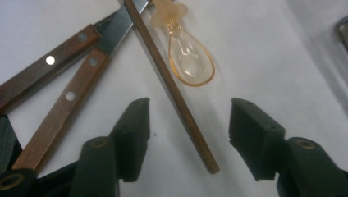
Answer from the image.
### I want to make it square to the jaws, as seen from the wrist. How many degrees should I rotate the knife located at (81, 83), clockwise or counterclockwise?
turn it 33 deg counterclockwise

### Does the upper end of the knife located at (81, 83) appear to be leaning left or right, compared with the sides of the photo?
right

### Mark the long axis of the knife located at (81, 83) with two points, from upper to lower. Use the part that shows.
(130, 10) and (23, 171)

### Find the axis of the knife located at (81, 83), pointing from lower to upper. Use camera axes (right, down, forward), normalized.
x=0.51, y=-0.85, z=0.09

